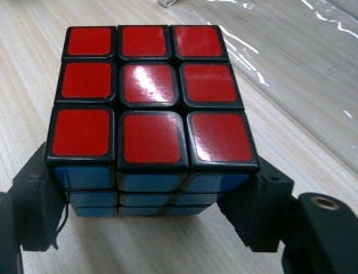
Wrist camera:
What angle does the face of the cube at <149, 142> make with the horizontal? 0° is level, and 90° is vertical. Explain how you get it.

Normal (right, down, forward): [0.21, -0.51, -0.83]
Up: [0.19, -0.49, -0.85]
Result: 2 deg

